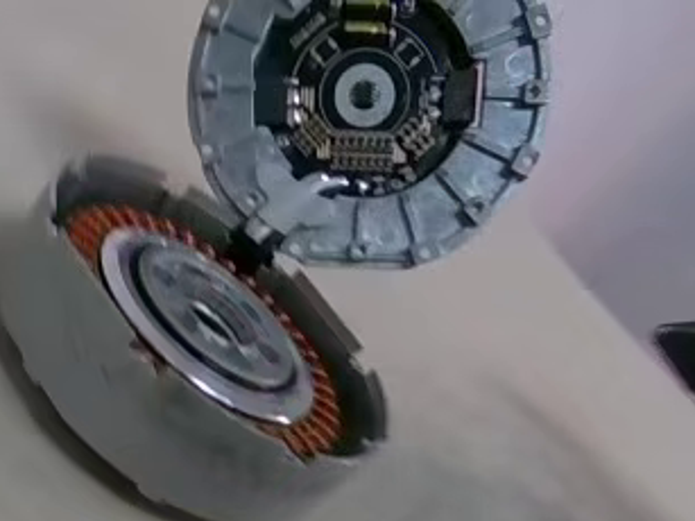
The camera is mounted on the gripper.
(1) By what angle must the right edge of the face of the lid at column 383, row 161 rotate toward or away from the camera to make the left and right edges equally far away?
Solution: Turn it away from the camera by 2 deg
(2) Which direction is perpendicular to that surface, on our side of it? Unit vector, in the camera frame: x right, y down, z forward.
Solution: [-0.07, 0.09, -0.99]
